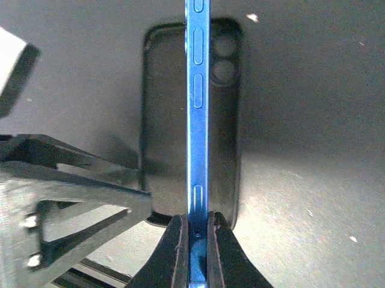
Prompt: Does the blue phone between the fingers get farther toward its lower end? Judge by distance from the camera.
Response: yes

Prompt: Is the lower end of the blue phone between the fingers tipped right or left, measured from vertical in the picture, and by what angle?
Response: right by 1°

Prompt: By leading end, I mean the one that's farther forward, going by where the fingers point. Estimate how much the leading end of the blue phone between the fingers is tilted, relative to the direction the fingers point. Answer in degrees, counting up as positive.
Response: 73

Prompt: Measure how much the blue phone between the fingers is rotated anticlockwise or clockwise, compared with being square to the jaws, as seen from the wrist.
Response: 0°

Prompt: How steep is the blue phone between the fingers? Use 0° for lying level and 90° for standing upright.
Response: 2°

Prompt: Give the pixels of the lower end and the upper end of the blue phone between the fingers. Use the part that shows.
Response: (199, 287) and (197, 0)

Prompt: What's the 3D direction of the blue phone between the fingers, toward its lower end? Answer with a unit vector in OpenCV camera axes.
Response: (0.01, 0.99, 0.14)

